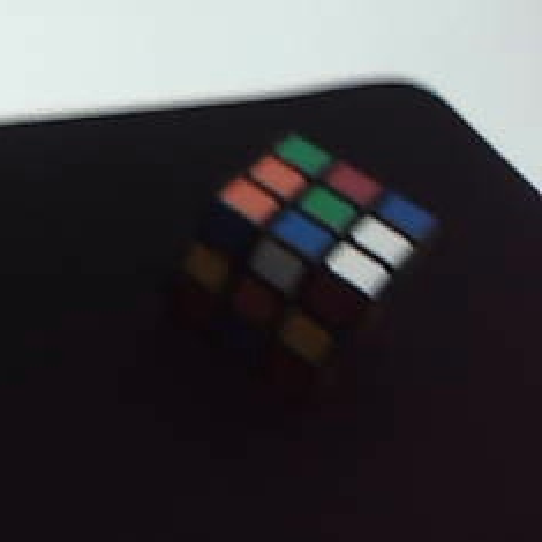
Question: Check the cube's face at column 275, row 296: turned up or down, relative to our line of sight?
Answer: down

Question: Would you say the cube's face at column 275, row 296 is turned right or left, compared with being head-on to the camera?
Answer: left

